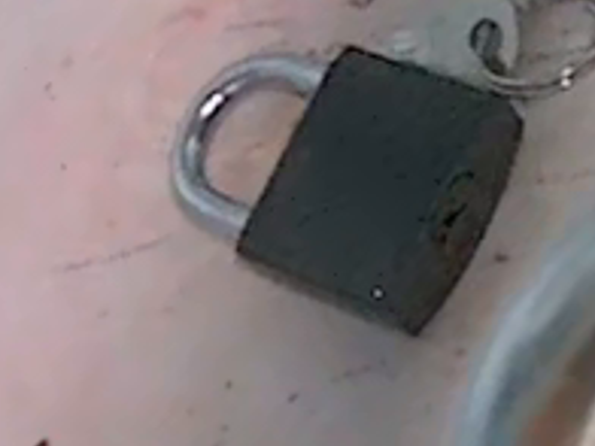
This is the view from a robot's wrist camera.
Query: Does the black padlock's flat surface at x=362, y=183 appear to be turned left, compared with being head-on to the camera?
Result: yes
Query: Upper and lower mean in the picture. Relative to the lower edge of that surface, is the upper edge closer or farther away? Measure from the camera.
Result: farther away
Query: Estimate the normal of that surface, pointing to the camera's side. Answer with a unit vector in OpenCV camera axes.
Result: [-0.49, -0.42, -0.77]
